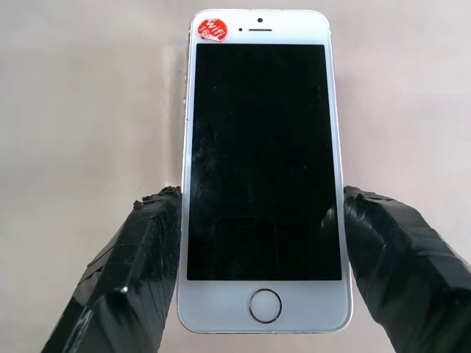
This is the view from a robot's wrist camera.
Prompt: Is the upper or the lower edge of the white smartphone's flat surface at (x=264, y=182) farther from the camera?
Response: Upper.

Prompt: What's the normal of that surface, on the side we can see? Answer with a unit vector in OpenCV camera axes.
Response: (-0.01, -0.25, -0.97)

